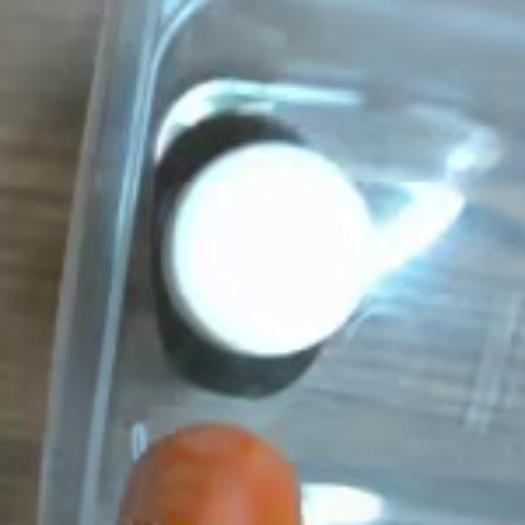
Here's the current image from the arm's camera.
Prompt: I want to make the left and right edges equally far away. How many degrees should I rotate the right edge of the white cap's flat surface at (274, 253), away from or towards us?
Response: turn it towards us by 5°

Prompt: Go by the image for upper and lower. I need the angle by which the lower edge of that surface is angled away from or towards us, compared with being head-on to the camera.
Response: away by 1°

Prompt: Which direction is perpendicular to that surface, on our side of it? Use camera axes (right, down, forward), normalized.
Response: x=0.08, y=0.02, z=-1.00

